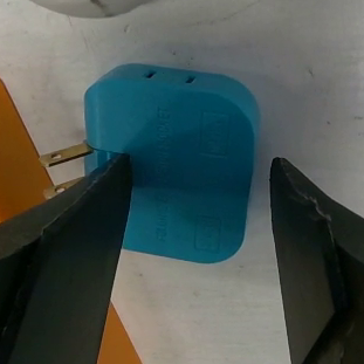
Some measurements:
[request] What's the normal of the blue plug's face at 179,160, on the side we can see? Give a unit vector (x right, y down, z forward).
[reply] (-0.24, 0.49, -0.84)
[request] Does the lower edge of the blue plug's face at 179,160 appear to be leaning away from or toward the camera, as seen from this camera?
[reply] Away.
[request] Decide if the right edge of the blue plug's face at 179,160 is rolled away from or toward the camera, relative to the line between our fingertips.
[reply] Toward.
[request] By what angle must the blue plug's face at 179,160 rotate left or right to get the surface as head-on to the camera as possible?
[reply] Turn it 16° right.
